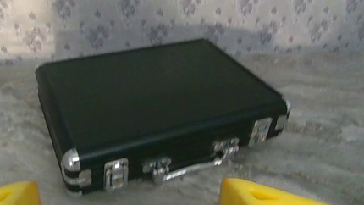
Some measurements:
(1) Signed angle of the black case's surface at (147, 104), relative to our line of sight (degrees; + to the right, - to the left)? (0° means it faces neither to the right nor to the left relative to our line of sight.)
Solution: 7
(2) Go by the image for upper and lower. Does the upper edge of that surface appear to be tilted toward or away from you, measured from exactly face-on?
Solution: Away.
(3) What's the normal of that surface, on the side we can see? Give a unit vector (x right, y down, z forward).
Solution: (0.13, -0.79, -0.60)
